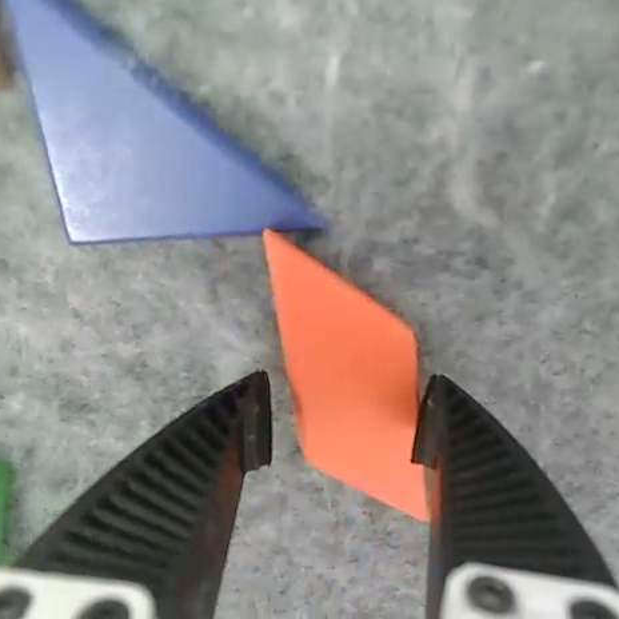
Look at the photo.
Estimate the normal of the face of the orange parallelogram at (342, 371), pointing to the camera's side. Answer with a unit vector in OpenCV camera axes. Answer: (0.03, 0.39, -0.92)
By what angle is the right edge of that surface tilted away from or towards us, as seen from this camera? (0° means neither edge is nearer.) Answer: Away by 5 deg
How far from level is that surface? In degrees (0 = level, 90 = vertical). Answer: 2 deg
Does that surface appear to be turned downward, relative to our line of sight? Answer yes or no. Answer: Yes
